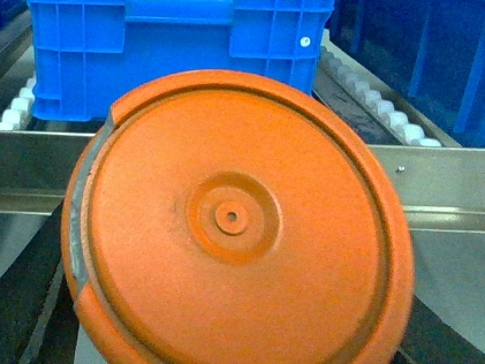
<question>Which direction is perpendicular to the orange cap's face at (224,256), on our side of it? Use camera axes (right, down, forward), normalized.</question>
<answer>[0.19, -0.05, -0.98]</answer>
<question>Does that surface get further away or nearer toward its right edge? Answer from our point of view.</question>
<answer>further away</answer>
